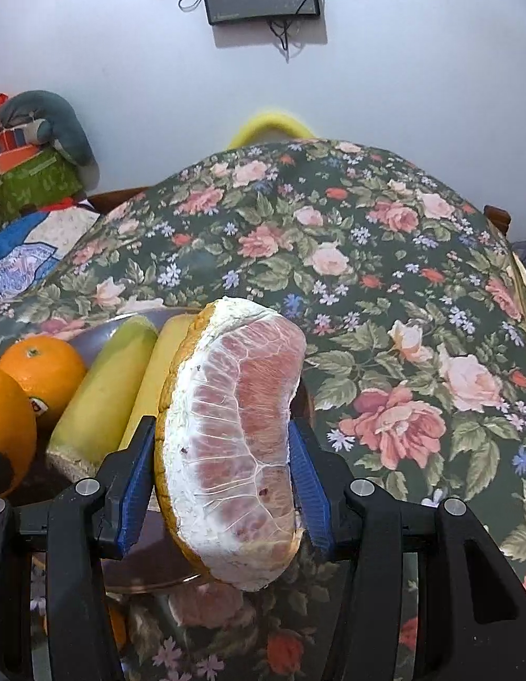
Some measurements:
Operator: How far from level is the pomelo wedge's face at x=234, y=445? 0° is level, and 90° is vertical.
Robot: 33°
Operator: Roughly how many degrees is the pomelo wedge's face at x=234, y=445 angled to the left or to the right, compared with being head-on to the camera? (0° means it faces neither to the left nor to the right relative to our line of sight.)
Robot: right by 25°
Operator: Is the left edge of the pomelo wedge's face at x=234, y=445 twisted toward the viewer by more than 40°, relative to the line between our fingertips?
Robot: no
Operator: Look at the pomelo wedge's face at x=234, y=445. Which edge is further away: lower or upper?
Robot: upper
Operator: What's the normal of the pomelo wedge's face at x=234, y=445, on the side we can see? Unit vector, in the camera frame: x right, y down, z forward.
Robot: [0.47, -0.52, -0.72]
